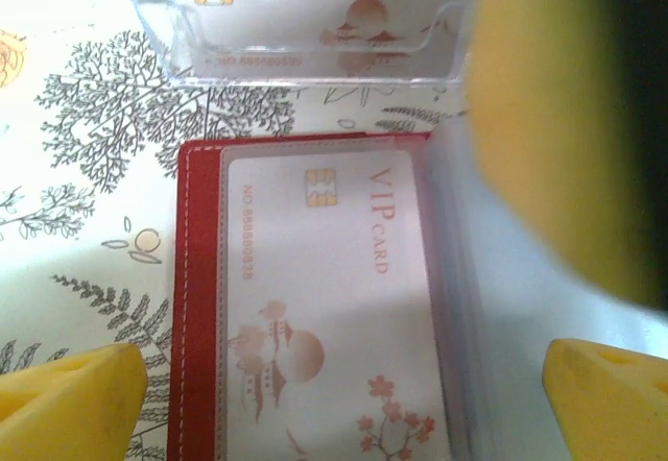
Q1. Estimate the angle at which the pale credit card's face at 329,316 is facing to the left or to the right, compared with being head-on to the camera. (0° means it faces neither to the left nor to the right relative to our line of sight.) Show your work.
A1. Normal (right, down, forward): x=0.01, y=-0.31, z=-0.95
Result: 0 deg

